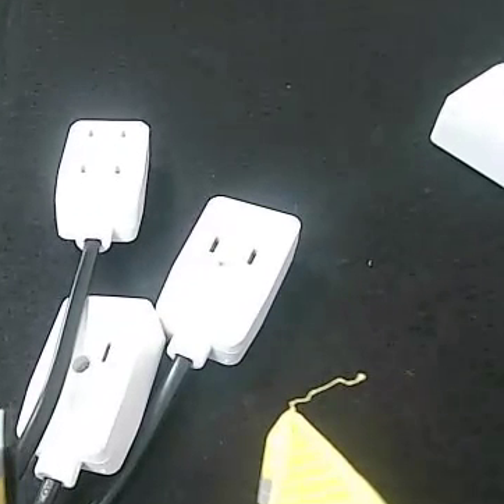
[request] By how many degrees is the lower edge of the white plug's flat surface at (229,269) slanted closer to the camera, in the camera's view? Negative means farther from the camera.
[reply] 32
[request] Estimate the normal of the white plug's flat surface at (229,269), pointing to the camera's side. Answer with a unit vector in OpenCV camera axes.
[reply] x=0.11, y=-0.54, z=-0.83
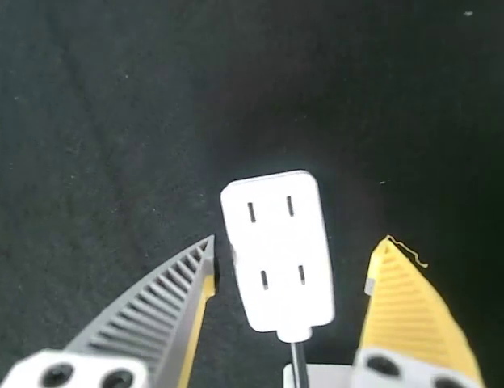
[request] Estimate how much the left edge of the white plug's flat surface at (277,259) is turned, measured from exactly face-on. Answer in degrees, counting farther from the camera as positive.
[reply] -4
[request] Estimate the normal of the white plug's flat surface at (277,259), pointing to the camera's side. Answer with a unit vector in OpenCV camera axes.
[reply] x=0.00, y=0.14, z=-0.99
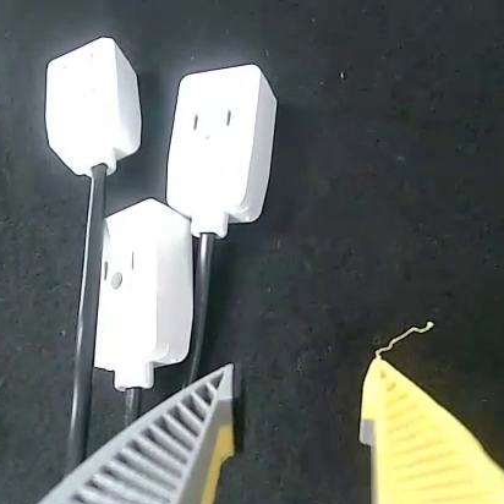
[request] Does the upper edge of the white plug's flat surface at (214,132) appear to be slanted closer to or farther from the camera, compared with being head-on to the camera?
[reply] Farther.
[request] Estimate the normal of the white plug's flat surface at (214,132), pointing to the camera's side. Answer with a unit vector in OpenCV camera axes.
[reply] x=-0.33, y=-0.31, z=-0.89
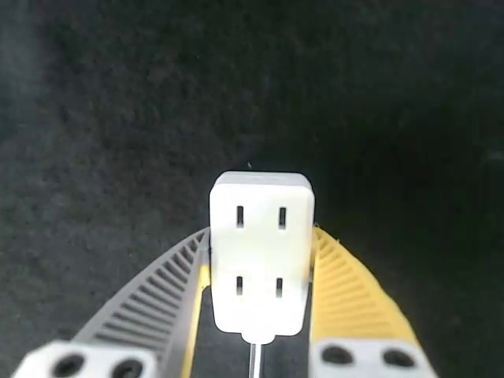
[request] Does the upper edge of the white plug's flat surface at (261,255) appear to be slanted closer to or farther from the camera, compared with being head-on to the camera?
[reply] Closer.
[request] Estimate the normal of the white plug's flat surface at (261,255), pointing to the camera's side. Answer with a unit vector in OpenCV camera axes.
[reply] x=-0.07, y=0.28, z=-0.96
